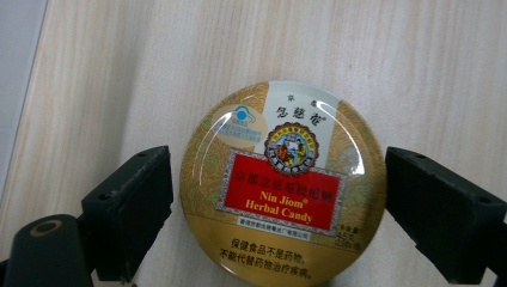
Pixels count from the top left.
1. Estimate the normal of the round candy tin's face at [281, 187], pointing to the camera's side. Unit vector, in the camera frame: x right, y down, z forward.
[0.00, -0.06, -1.00]
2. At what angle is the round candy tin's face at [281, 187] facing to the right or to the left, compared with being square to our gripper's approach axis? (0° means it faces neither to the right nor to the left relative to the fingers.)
0°
